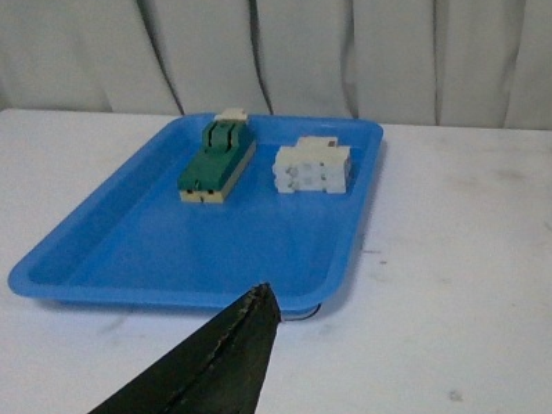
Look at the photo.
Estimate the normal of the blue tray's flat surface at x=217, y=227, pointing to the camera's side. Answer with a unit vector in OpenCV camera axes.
[-0.14, -0.82, -0.56]

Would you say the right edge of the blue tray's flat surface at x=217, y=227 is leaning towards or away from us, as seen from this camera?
towards

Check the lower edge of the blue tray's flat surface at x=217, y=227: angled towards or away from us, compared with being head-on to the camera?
towards

